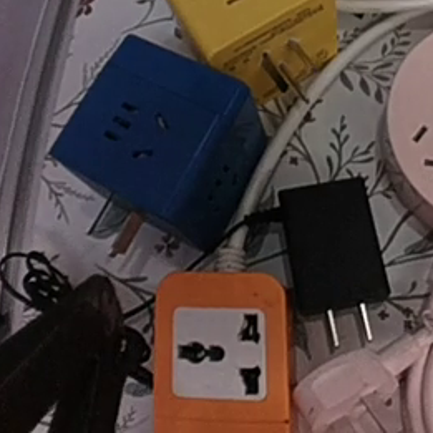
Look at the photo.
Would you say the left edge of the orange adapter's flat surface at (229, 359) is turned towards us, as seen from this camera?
nope

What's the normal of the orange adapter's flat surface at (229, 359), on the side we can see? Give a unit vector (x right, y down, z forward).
x=-0.21, y=-0.25, z=-0.94

